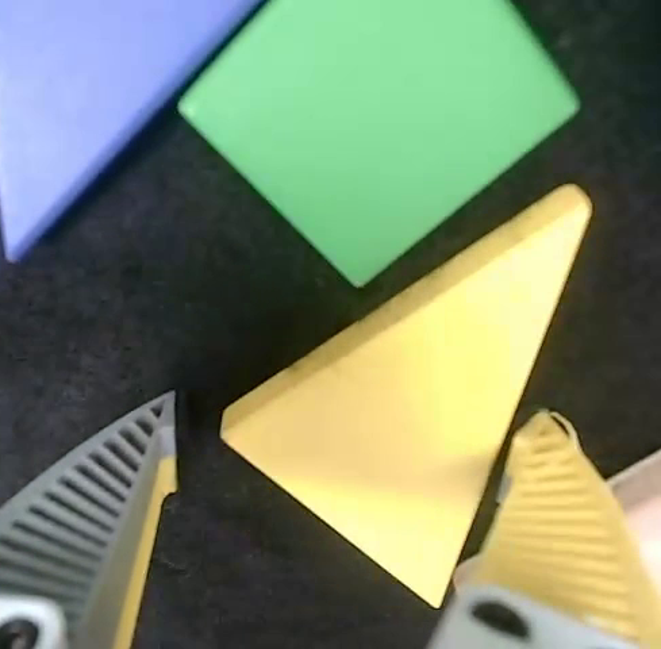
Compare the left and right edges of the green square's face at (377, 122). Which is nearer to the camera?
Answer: left
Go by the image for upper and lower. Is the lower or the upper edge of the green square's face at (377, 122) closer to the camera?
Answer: upper
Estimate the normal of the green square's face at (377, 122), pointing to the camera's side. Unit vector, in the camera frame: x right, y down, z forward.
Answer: x=0.09, y=0.54, z=-0.84
